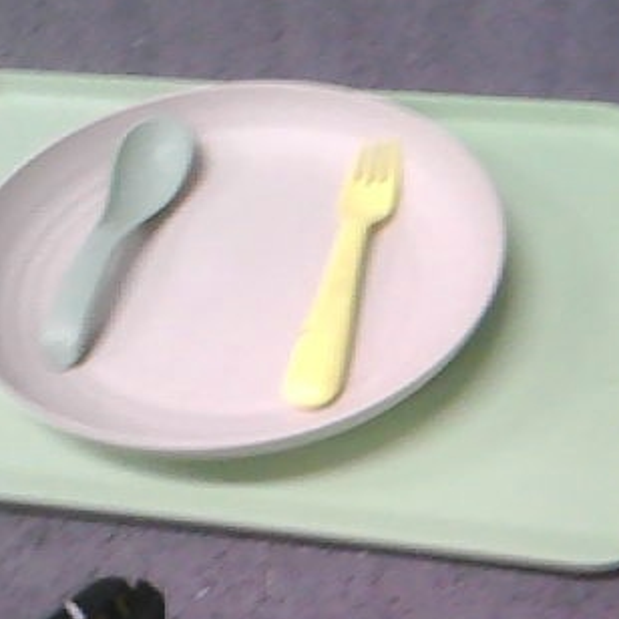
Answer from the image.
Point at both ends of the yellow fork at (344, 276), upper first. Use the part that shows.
(382, 139) and (306, 409)

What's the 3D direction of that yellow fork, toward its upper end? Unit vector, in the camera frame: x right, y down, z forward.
[0.22, -0.70, 0.68]

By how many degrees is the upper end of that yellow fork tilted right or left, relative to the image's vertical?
16 deg right.

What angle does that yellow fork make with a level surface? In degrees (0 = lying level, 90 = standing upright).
1 deg.

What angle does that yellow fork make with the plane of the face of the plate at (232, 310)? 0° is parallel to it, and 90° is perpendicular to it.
1 deg.

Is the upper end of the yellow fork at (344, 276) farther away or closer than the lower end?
Farther away.

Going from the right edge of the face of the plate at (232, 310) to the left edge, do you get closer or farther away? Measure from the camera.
Farther away.

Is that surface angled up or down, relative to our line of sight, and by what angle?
44 deg up.

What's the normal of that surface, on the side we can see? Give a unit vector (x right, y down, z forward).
[-0.13, -0.69, -0.71]

